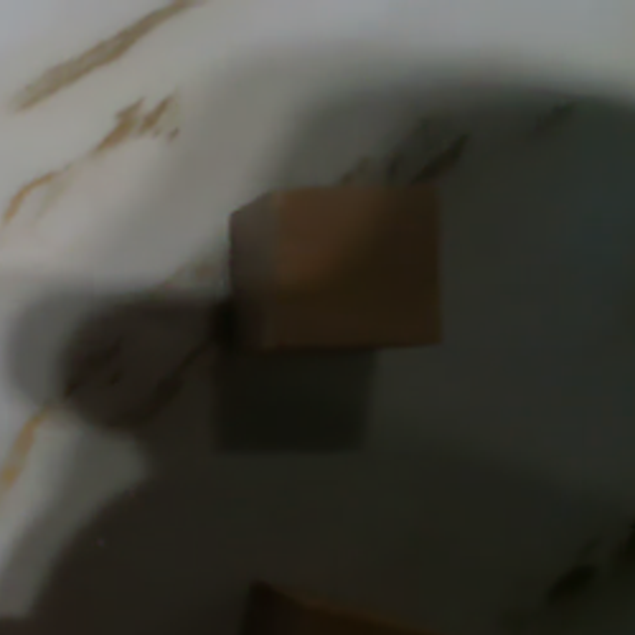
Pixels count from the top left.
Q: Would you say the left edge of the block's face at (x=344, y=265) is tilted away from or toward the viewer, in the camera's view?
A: toward
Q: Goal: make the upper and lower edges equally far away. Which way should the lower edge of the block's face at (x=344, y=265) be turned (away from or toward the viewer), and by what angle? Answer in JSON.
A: {"turn": "away", "degrees": 7}
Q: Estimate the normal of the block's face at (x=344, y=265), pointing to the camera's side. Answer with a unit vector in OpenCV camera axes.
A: x=0.34, y=-0.07, z=-0.94
